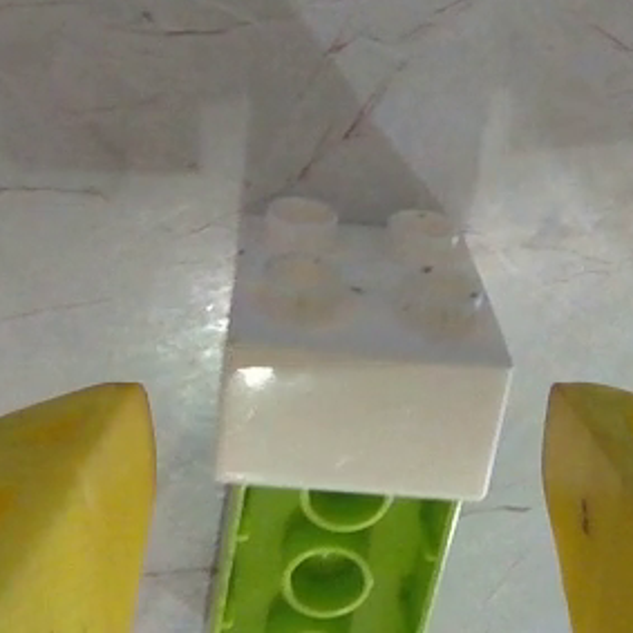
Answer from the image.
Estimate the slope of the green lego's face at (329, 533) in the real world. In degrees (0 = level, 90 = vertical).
3°.
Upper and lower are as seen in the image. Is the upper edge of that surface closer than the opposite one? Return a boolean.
True
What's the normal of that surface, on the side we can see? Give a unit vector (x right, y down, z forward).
[0.07, 0.52, -0.85]
